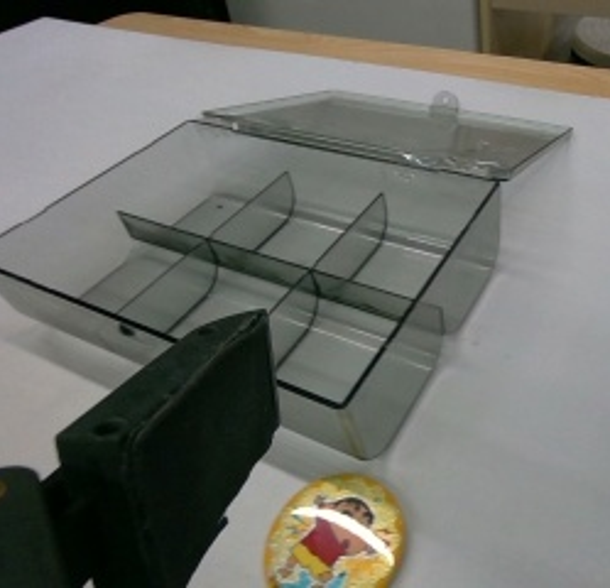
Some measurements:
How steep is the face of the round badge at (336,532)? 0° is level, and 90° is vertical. 3°
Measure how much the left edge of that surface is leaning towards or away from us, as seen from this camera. 17° away
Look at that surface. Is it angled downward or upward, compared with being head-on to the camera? up
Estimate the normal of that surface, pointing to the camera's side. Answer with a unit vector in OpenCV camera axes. (-0.30, -0.67, -0.68)
